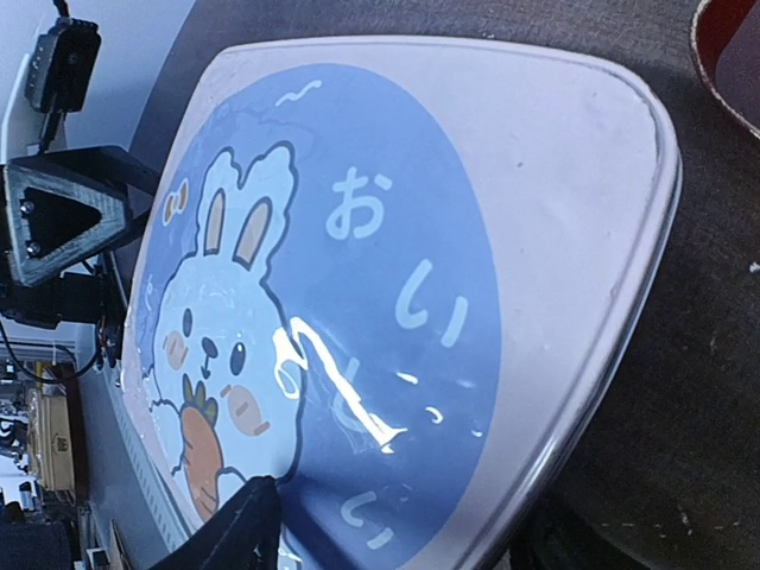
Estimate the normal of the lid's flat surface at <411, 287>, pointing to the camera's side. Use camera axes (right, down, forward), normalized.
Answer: x=-0.52, y=-0.13, z=-0.84
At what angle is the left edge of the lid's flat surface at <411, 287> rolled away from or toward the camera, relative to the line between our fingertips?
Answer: Away by 30 deg.
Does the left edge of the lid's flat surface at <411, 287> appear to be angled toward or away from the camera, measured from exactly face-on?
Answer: Away.
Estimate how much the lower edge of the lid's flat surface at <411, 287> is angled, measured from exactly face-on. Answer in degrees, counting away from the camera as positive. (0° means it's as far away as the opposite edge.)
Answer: -8
